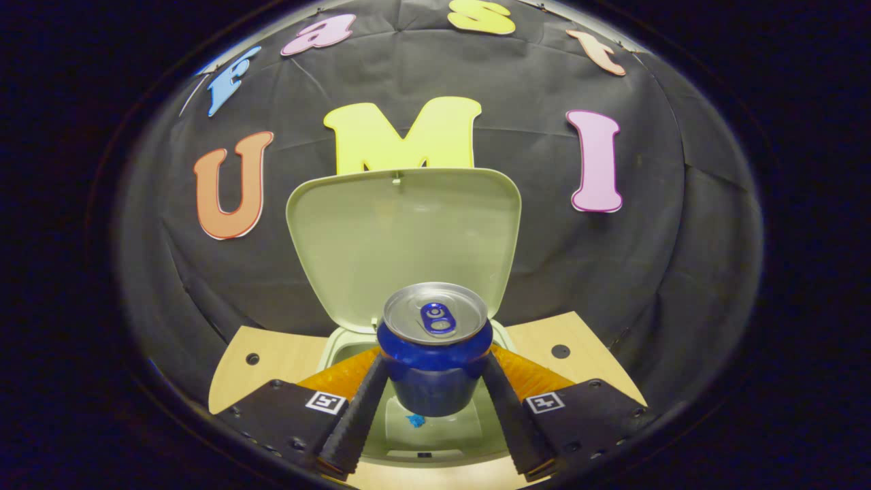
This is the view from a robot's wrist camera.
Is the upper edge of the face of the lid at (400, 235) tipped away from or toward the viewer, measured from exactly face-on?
Toward.
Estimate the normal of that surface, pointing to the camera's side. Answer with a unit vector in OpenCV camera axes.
x=0.12, y=0.50, z=-0.86
